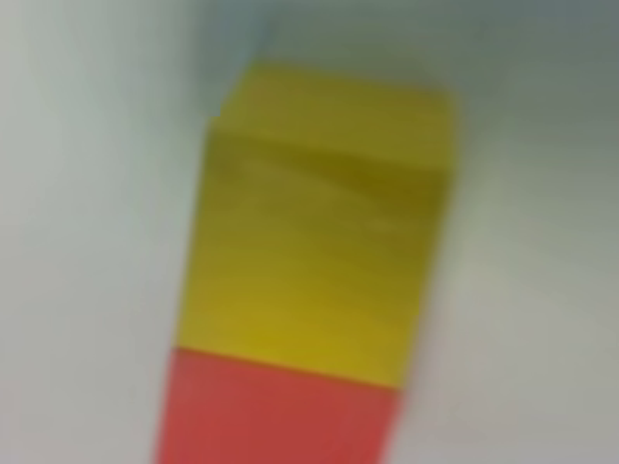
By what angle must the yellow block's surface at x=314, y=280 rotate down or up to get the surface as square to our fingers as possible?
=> Turn it down by 7°.
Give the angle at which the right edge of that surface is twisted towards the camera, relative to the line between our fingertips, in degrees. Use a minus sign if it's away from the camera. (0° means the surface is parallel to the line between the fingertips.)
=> 7
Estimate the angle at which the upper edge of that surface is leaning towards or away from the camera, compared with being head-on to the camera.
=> Towards by 27°.
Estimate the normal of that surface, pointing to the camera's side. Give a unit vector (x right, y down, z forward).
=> x=-0.10, y=0.40, z=-0.91
